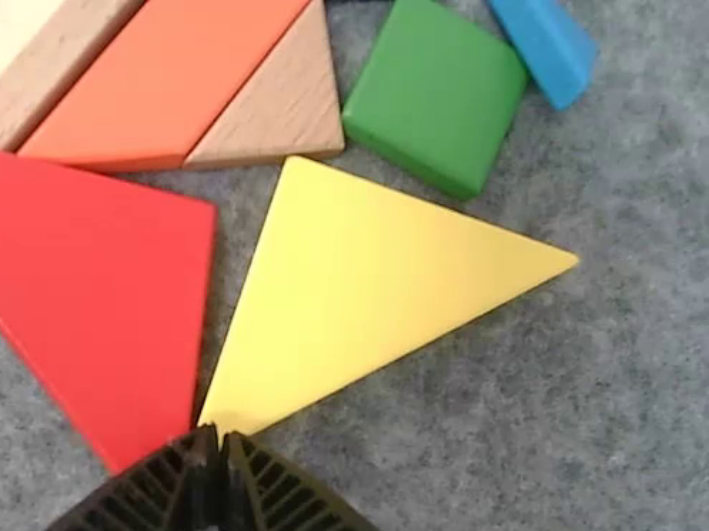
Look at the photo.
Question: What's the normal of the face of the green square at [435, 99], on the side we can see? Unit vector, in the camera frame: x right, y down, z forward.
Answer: [0.29, -0.19, -0.94]

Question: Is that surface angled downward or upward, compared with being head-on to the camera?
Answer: up

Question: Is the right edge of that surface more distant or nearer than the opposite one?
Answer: more distant

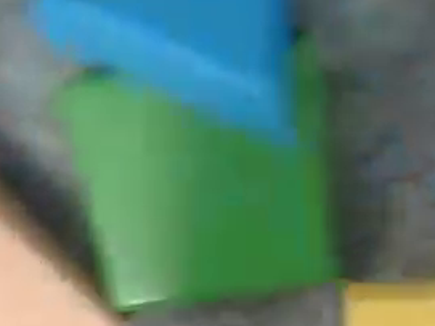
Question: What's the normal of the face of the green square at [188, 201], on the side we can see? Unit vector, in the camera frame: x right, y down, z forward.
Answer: [-0.13, 0.21, -0.97]

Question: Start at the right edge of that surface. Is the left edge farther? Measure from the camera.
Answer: yep

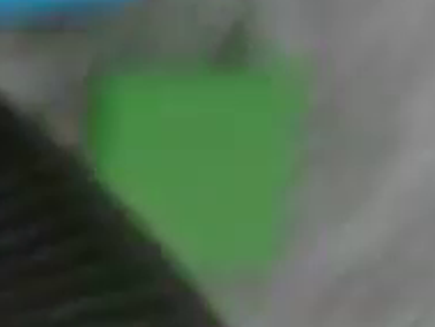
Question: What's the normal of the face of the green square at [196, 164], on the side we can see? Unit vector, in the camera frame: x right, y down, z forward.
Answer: [0.47, 0.36, -0.80]

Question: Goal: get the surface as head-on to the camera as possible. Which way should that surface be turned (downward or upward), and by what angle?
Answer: turn it 24 deg up

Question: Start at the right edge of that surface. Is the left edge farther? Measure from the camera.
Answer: nope

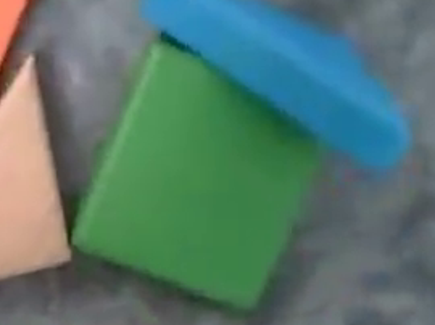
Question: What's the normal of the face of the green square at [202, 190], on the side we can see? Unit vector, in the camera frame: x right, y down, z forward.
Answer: [0.34, 0.03, -0.94]

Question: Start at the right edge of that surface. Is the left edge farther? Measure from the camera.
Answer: nope

